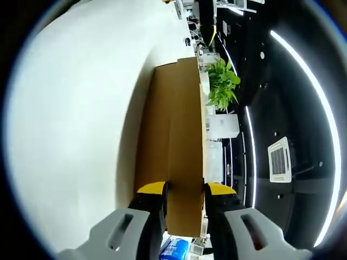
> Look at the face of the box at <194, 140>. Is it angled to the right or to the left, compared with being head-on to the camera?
Left.
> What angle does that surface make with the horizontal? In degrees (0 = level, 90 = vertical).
83 deg.
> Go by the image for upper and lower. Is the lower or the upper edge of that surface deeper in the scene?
Upper.
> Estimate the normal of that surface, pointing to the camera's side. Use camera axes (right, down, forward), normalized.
x=-0.42, y=-0.36, z=-0.83
